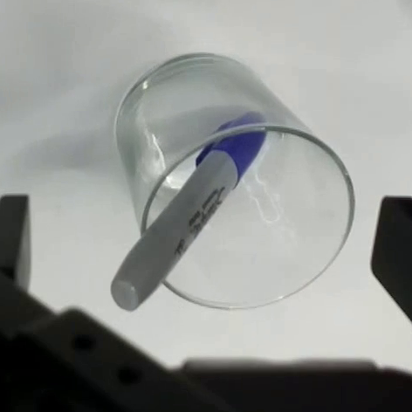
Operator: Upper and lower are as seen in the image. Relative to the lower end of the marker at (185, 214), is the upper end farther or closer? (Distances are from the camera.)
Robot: farther
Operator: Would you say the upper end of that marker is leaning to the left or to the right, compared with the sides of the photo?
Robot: right
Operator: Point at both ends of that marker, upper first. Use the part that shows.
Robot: (253, 123) and (117, 305)
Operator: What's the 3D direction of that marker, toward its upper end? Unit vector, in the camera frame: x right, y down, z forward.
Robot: (0.44, -0.62, 0.65)
